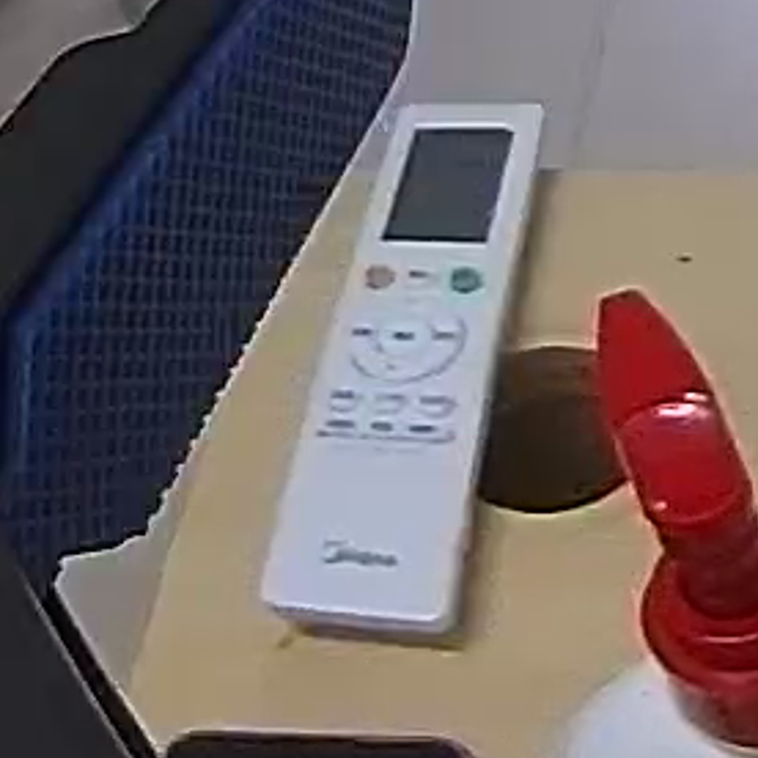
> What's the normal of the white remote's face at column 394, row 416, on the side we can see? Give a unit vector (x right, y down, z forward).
[-0.27, -0.62, -0.74]
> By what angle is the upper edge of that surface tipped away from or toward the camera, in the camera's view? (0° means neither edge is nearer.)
39° away
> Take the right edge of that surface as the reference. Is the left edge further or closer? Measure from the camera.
Further
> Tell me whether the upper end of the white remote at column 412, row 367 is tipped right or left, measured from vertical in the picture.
Right
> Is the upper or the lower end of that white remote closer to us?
Lower
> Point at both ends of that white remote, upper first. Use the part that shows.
column 478, row 87 and column 356, row 645
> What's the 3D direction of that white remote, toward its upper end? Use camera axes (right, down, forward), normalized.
[0.22, -0.78, 0.59]
